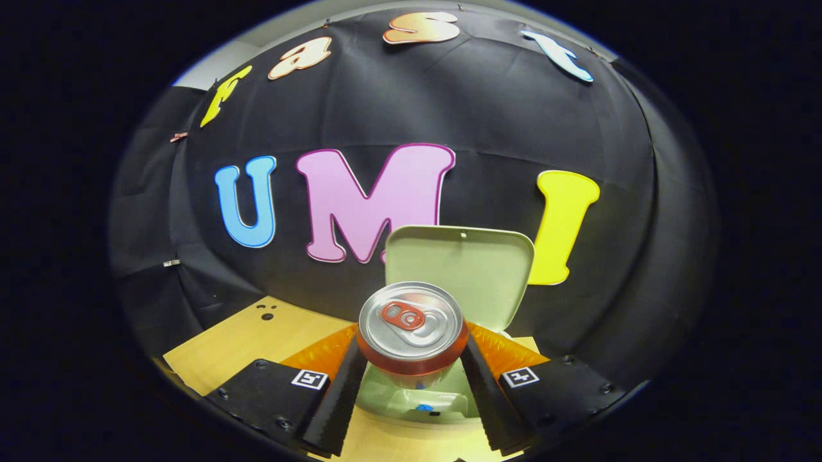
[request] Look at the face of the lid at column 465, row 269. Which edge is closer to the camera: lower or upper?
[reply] upper
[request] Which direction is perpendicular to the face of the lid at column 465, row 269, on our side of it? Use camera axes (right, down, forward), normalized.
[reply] [-0.20, 0.23, -0.95]
